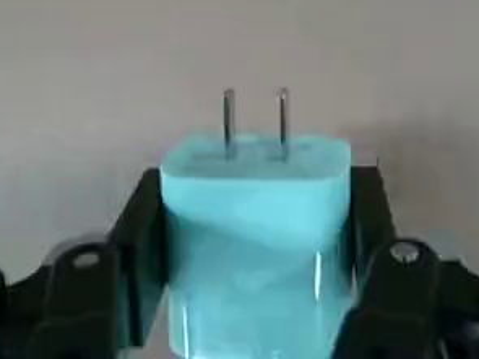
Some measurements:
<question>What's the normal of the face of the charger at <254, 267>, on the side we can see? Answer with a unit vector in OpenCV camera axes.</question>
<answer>[-0.16, 0.43, -0.89]</answer>
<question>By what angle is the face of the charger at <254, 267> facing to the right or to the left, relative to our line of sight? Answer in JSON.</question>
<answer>{"direction": "left", "degrees": 9}</answer>
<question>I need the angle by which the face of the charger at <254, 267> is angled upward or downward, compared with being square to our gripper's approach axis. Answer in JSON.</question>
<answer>{"direction": "down", "degrees": 1}</answer>
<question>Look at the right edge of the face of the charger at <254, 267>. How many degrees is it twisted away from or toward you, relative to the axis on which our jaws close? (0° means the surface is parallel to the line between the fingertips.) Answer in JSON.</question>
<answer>{"direction": "toward", "degrees": 4}</answer>
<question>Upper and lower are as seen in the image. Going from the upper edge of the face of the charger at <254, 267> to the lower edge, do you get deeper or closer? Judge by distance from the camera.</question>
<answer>deeper</answer>
